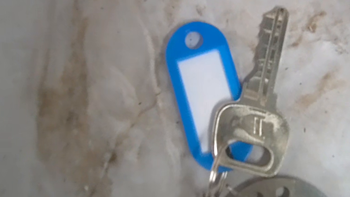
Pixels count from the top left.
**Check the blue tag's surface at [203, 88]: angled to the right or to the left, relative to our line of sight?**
Left.

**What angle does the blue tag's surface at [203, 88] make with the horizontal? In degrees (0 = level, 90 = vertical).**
3°.

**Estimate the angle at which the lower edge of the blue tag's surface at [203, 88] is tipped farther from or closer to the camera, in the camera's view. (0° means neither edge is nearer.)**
5° closer.

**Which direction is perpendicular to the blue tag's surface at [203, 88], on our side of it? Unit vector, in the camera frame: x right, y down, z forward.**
[-0.25, -0.06, -0.97]

